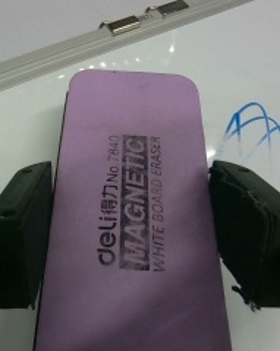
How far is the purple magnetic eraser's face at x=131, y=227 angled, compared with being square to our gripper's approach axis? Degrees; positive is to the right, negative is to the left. 5
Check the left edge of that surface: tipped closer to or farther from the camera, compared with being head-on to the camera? closer to the camera
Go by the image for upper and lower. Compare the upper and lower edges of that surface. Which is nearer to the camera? the lower edge
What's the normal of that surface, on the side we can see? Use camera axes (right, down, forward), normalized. x=0.17, y=-0.44, z=-0.88
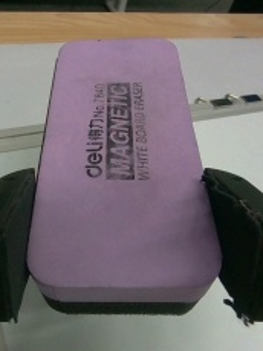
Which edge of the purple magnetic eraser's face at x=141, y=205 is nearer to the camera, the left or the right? the left edge
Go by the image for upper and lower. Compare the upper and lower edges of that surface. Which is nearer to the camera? the lower edge
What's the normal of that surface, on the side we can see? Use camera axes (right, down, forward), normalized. x=0.12, y=-0.56, z=-0.82
